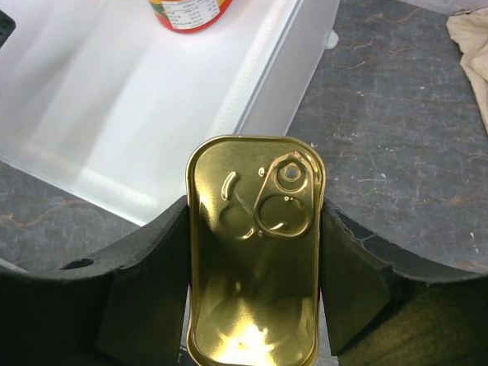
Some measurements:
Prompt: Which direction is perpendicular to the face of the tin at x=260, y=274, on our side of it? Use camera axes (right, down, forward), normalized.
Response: x=-0.11, y=0.03, z=-0.99

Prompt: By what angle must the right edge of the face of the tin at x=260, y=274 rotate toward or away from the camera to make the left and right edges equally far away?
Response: Turn it 4 deg away from the camera.

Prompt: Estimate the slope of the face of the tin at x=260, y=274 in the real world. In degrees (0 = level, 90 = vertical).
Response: 13 deg.

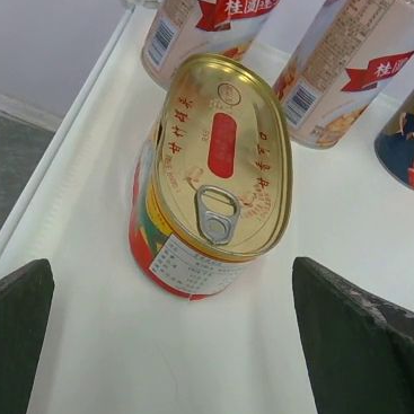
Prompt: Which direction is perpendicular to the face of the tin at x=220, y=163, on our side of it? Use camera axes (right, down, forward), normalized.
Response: x=0.42, y=-0.58, z=-0.70

